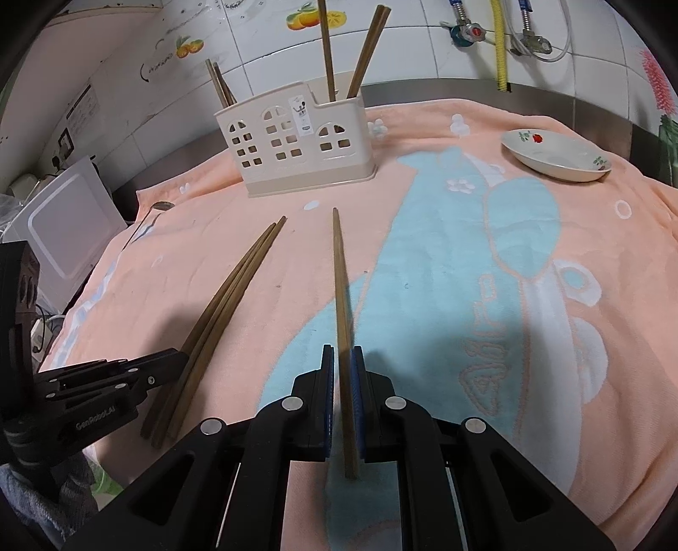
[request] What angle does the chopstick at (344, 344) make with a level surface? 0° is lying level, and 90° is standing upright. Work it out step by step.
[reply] Ends: upper (336, 207); lower (350, 479)
Axis, lower to upper (right, down, forward): [-0.03, -0.62, 0.79]
Up: [-0.22, -0.71, -0.66]
Result: 4°
